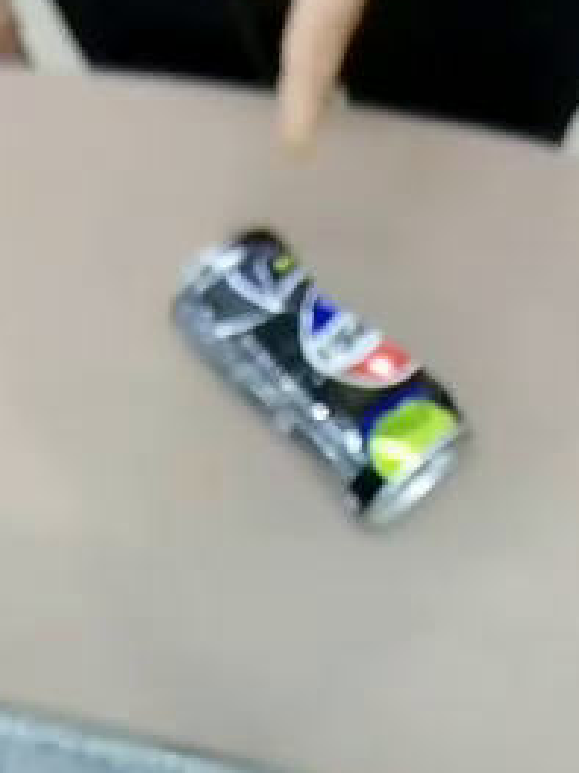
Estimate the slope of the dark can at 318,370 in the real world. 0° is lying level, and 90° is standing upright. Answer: 1 degree
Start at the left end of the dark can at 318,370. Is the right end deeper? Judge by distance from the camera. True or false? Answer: false
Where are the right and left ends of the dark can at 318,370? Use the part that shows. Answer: 439,481 and 195,263
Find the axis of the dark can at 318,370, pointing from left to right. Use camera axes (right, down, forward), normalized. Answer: x=0.70, y=0.64, z=-0.33
